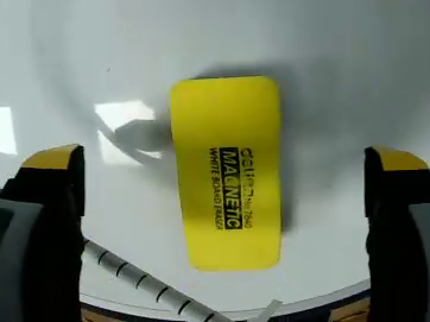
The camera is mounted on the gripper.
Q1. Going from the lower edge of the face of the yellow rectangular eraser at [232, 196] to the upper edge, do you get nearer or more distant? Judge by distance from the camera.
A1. Nearer

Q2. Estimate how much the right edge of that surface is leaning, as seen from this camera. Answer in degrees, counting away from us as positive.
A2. -1

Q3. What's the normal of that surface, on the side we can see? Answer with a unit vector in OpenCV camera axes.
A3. [-0.08, 0.31, -0.95]

